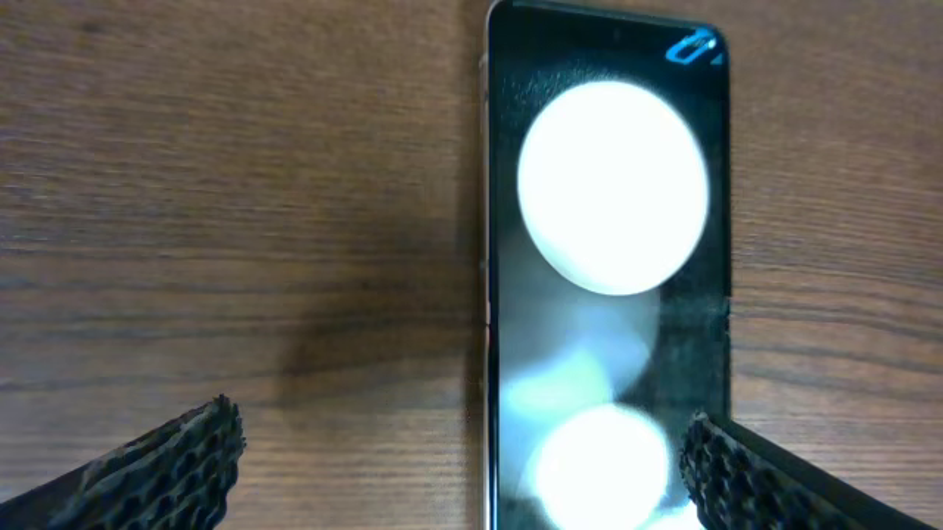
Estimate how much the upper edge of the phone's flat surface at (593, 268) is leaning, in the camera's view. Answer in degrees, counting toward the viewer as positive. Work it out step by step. Normal (right, down, forward): [0.22, -0.01, -0.97]
Result: 0
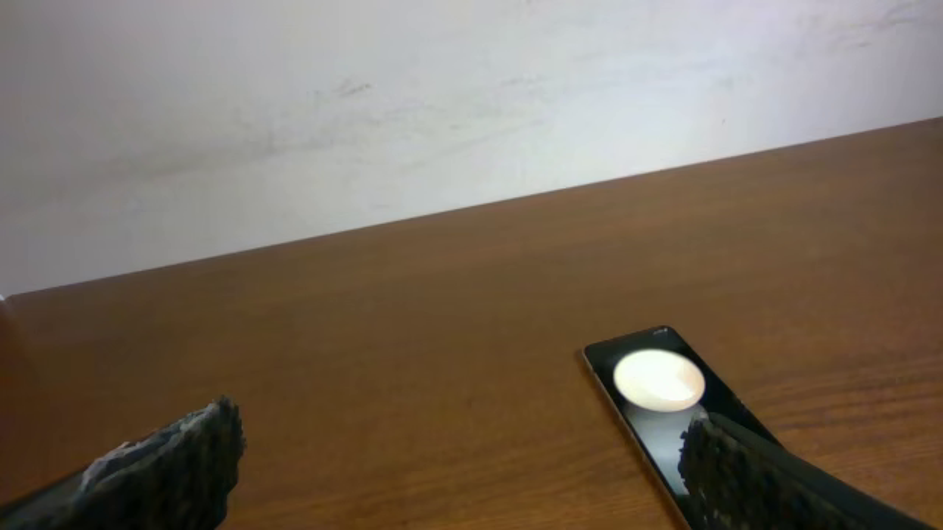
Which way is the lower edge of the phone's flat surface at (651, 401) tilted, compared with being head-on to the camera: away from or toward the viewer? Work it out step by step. Normal (right, down, forward): [-0.21, -0.83, -0.51]
Result: Toward.
